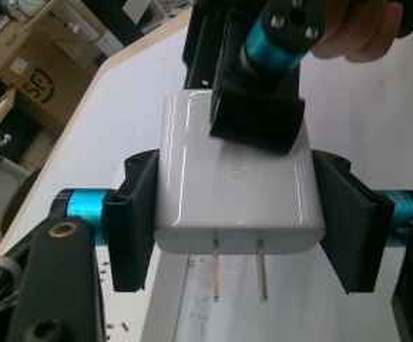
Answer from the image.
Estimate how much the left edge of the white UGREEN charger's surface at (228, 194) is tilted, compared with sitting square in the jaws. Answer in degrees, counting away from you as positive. -1
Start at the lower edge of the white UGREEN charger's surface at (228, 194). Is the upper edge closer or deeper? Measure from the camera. deeper
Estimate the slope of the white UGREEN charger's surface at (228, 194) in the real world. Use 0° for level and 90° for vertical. 38°
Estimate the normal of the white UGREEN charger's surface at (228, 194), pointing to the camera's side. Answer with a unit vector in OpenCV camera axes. [0.02, -0.42, -0.91]
